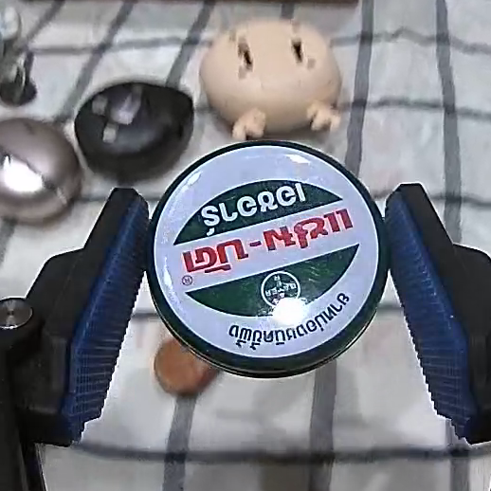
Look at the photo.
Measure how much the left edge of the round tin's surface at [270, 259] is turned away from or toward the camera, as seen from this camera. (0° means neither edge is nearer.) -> away from the camera by 1°
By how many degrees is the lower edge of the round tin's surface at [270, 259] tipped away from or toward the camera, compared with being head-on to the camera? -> toward the camera by 17°
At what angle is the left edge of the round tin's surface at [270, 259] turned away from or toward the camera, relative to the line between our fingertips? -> away from the camera by 1°
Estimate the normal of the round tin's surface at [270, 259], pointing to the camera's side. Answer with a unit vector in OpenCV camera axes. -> x=-0.05, y=-0.32, z=-0.95
